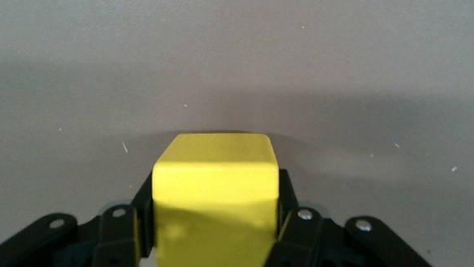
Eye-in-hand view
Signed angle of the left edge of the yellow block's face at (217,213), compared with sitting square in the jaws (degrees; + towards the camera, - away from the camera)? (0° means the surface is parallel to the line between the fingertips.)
1

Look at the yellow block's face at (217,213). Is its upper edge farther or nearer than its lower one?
nearer

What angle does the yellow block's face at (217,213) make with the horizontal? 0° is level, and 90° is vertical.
6°

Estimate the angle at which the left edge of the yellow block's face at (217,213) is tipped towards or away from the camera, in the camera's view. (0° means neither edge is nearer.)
3° away

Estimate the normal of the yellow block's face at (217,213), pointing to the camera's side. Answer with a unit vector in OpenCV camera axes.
(0.01, 0.20, -0.98)

